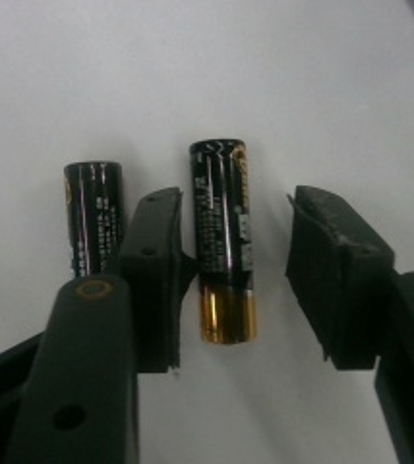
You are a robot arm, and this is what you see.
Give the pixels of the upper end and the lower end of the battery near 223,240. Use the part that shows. 218,139 and 228,343
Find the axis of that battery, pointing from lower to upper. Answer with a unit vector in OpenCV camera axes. x=-0.05, y=-1.00, z=-0.04
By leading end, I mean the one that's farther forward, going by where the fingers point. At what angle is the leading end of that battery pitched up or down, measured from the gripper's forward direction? 74° up
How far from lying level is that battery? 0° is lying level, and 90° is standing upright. 0°
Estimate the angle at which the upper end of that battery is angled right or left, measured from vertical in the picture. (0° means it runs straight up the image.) 3° left
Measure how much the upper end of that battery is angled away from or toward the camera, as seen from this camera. 4° toward
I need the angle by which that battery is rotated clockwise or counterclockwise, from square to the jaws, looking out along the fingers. 4° counterclockwise
